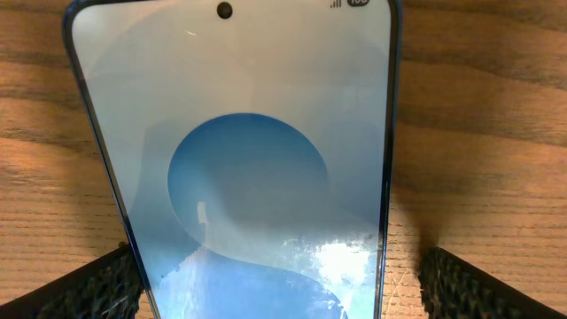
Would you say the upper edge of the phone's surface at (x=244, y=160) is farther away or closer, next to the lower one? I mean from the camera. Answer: Closer.
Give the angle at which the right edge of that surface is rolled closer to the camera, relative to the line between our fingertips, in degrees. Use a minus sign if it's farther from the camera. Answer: -1
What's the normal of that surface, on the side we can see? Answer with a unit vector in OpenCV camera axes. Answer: (0.02, 0.35, -0.94)
